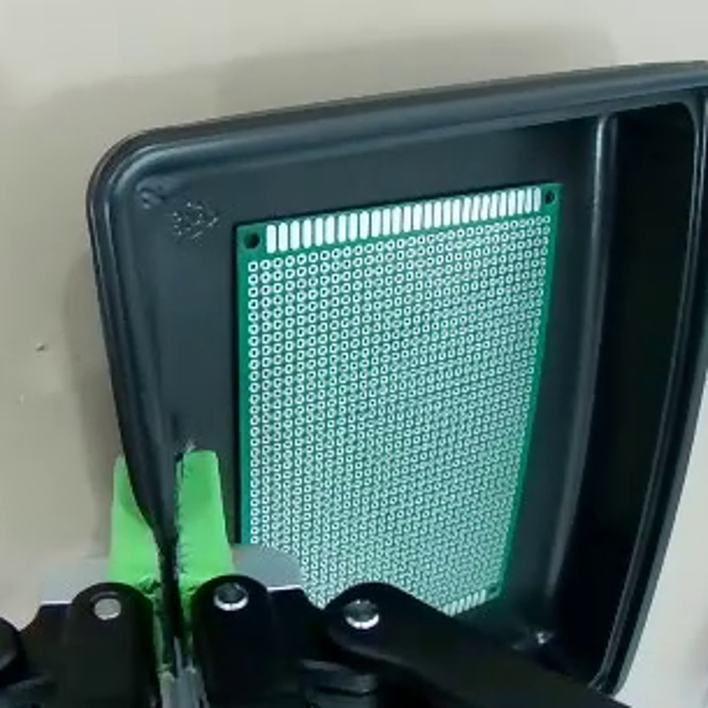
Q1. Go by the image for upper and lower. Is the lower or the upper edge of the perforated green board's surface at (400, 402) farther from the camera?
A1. lower

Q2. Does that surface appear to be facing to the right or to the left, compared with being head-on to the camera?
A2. right

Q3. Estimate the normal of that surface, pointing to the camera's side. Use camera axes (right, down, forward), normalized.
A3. x=0.49, y=0.39, z=-0.78

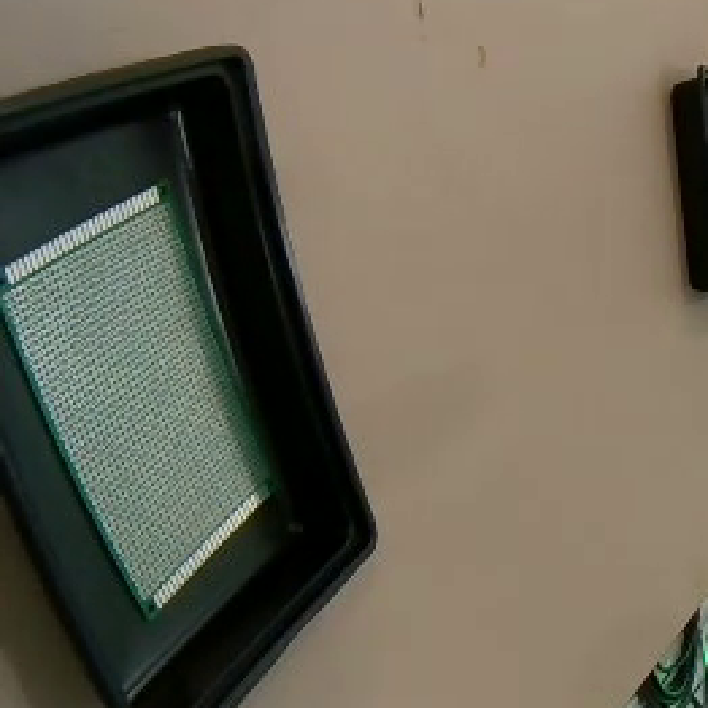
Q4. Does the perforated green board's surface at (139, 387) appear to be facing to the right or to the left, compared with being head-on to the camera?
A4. right

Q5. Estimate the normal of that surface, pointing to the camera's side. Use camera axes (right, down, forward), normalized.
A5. x=0.76, y=-0.07, z=-0.64

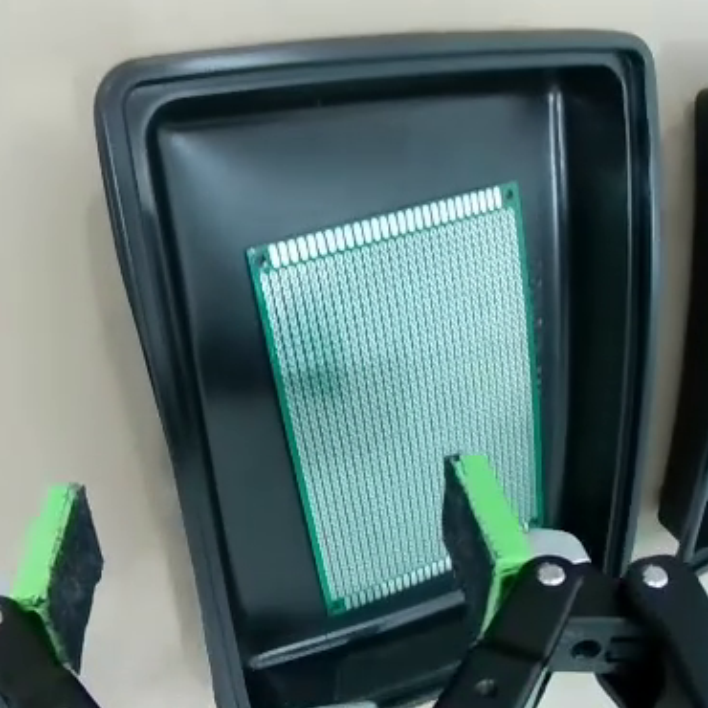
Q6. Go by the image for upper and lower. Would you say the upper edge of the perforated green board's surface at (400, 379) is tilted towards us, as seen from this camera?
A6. yes

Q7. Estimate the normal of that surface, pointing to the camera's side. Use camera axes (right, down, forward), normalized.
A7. x=0.38, y=0.29, z=-0.88

